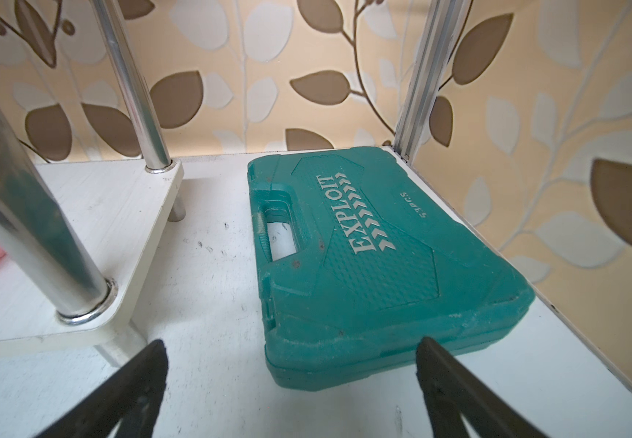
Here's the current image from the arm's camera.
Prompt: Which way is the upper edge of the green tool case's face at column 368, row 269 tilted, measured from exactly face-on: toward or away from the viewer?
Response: away

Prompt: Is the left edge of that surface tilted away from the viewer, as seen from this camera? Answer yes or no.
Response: no

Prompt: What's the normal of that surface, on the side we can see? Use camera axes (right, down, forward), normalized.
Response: [0.07, -0.76, -0.64]

